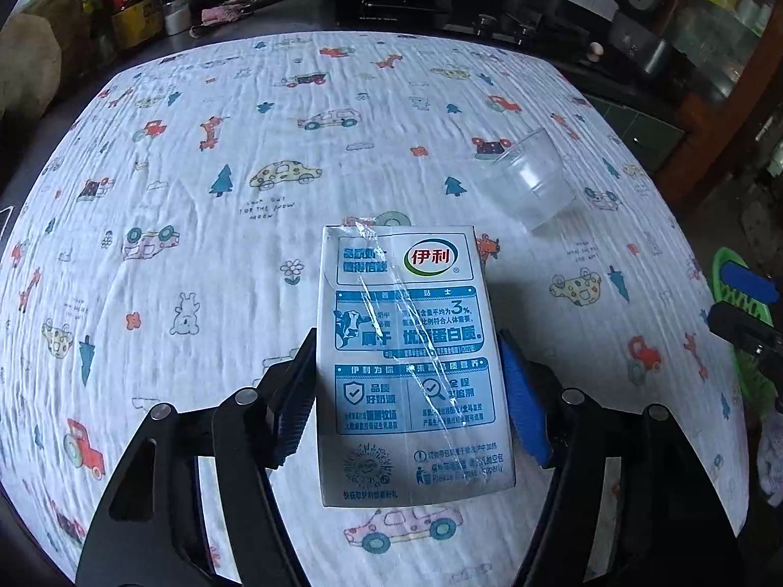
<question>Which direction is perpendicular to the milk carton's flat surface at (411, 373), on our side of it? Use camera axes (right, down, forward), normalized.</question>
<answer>x=0.05, y=-0.42, z=-0.91</answer>
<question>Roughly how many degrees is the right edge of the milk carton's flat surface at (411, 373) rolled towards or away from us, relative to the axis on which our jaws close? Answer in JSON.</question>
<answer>{"direction": "away", "degrees": 5}</answer>
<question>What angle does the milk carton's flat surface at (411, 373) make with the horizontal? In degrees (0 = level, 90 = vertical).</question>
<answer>3°</answer>
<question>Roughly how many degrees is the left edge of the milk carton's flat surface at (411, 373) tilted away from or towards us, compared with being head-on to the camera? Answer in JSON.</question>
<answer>{"direction": "towards", "degrees": 6}</answer>
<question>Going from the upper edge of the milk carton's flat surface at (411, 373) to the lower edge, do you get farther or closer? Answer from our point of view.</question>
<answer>closer</answer>
